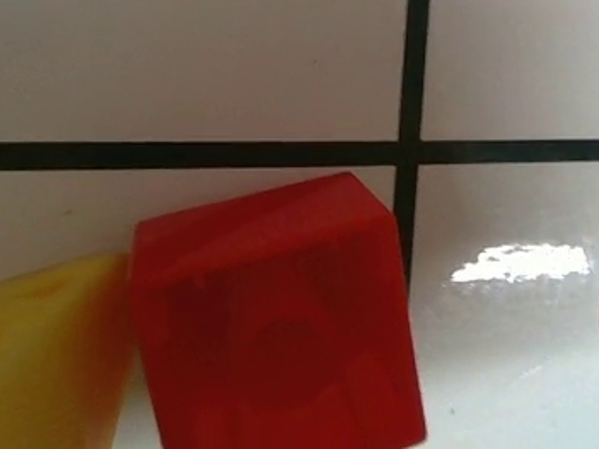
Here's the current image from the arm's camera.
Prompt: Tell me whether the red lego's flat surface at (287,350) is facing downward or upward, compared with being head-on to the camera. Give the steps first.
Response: Normal (right, down, forward): x=0.17, y=0.27, z=-0.95
Result: downward

